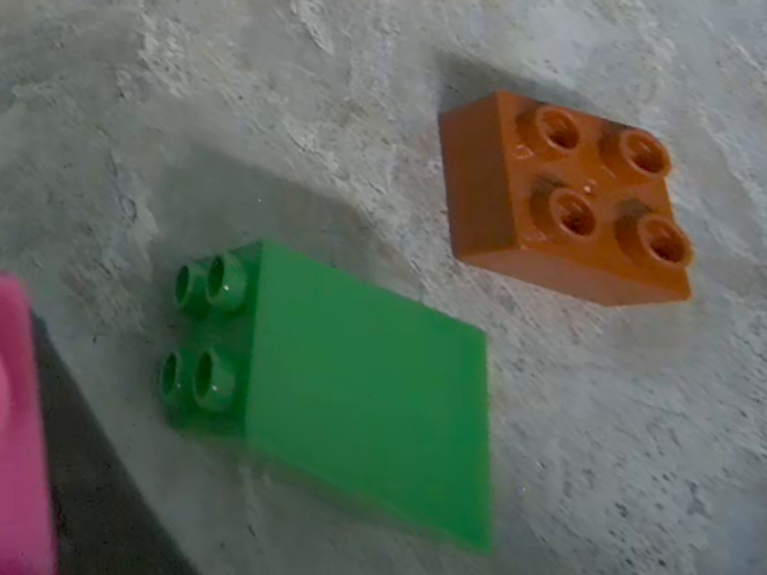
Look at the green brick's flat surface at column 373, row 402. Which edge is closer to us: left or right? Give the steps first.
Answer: Normal (right, down, forward): [0.55, -0.13, -0.83]
Result: The left edge
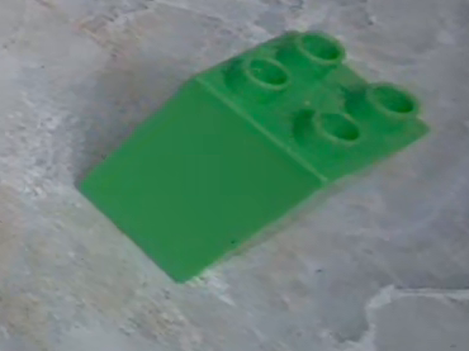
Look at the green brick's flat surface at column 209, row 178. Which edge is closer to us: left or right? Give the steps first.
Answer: Normal (right, down, forward): [-0.46, 0.29, -0.84]
Result: The right edge
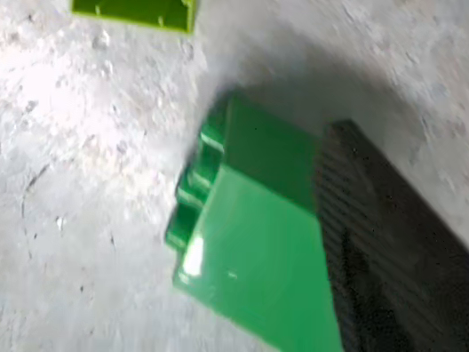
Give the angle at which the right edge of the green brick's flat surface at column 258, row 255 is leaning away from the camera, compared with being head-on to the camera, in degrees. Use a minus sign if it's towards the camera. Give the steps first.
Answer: Normal (right, down, forward): [0.06, 0.54, -0.84]
Result: 6
